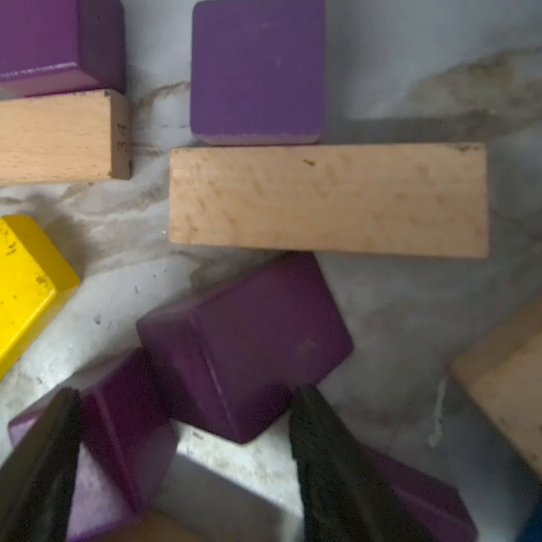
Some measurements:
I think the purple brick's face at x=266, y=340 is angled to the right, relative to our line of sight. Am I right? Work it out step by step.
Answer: Normal (right, down, forward): x=0.59, y=-0.11, z=-0.80
Result: Yes.
